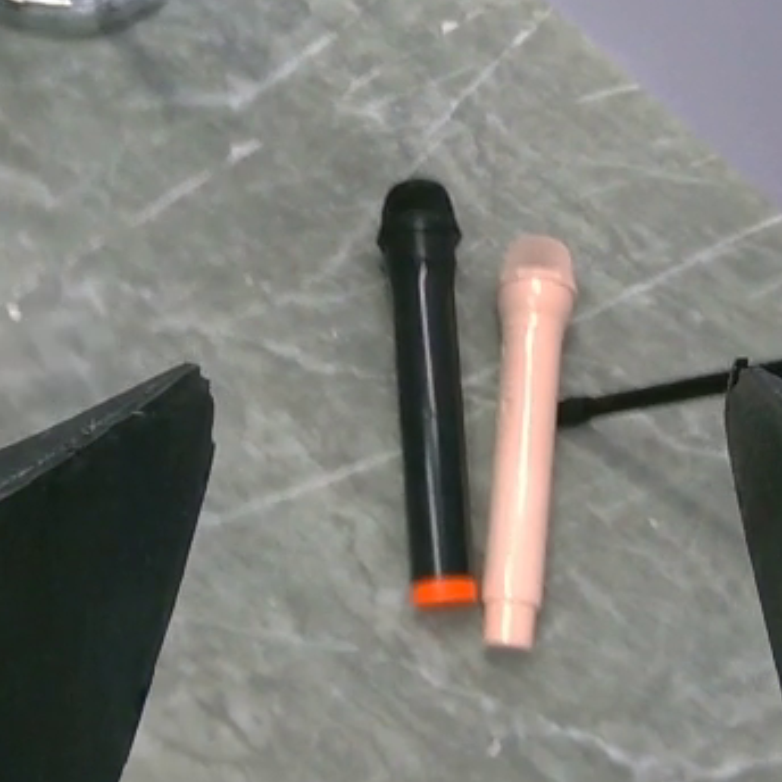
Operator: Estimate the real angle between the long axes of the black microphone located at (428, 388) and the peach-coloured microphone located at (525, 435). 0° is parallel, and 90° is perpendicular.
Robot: 11°.
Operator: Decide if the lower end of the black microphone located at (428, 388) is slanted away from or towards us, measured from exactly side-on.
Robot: Towards.
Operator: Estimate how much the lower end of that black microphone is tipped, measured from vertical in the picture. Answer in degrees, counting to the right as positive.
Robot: 5
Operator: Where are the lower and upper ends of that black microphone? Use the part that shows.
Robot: (446, 607) and (411, 180)
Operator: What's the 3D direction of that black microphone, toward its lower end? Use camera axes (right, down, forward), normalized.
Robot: [0.07, 0.95, -0.30]
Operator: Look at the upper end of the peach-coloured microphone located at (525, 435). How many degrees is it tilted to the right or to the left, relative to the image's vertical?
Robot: 4° right.
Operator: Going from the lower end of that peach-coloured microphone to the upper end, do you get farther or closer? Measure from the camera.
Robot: Farther.
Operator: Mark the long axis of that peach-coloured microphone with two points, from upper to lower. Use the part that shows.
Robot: (539, 236) and (509, 648)
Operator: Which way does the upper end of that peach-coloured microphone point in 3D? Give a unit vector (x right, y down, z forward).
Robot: [0.13, -0.94, 0.32]
